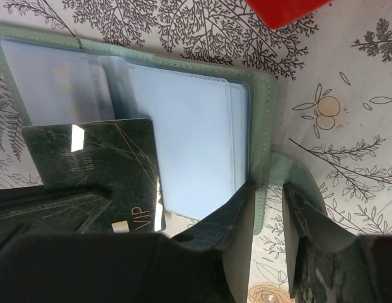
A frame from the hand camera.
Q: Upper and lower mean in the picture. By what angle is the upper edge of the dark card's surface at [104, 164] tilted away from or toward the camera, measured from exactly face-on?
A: toward the camera by 31°
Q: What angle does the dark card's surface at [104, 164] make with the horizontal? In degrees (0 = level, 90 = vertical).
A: 36°
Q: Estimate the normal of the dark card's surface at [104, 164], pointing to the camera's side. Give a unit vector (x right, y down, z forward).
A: [0.16, 0.47, -0.87]
